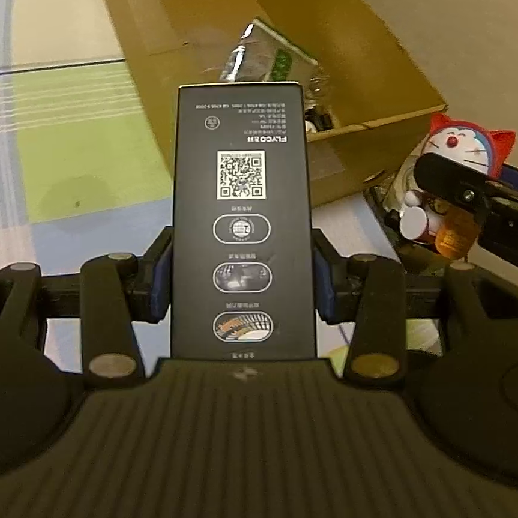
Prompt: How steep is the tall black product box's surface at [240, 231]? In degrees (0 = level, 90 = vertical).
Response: 22°

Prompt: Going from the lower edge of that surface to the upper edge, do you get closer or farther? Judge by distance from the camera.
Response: farther

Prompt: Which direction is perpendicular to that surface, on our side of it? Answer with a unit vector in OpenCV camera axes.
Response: [0.02, -0.16, -0.99]

